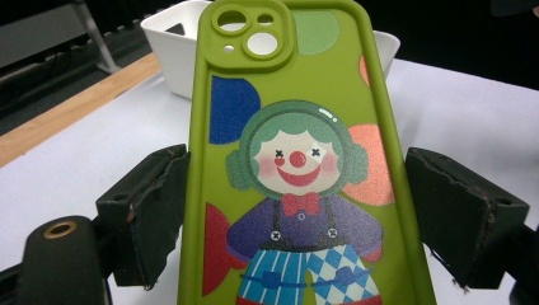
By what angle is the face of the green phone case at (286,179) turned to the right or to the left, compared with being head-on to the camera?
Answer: right by 4 degrees
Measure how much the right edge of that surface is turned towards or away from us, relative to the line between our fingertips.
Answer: away by 1 degree
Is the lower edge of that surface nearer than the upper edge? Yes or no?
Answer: yes
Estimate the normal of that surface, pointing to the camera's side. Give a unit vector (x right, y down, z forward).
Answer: x=0.02, y=-0.35, z=-0.94
